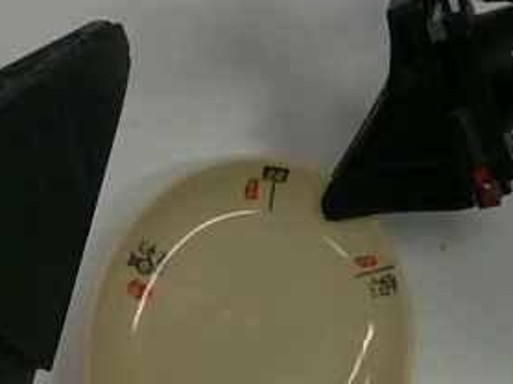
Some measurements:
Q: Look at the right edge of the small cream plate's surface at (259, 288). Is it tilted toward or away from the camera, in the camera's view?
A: Away.
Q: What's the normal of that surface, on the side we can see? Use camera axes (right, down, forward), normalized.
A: x=0.27, y=-0.20, z=-0.94
